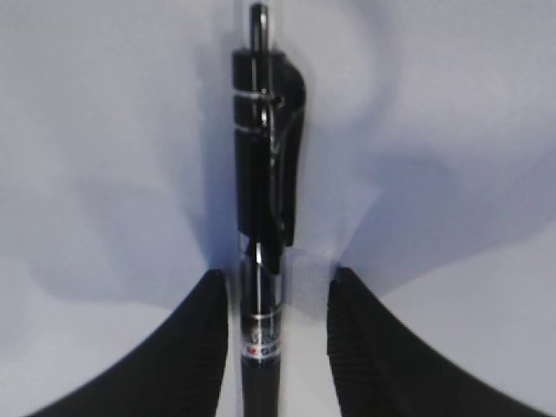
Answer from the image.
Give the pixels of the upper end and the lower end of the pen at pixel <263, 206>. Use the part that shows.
<267, 3> and <259, 416>
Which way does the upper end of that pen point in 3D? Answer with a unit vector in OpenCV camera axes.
[0.03, -0.91, -0.42]
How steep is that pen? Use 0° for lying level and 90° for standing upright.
3 degrees
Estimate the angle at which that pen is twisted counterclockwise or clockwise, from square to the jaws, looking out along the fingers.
CW by 2 degrees
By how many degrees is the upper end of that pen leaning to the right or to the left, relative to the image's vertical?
right by 1 degree
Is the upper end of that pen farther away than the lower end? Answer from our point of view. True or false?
false
